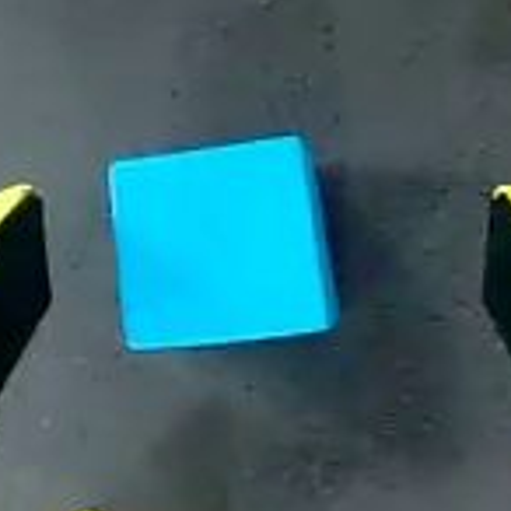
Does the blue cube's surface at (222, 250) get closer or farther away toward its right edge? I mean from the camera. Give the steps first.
Normal (right, down, forward): [-0.19, -0.01, -0.98]
Result: closer
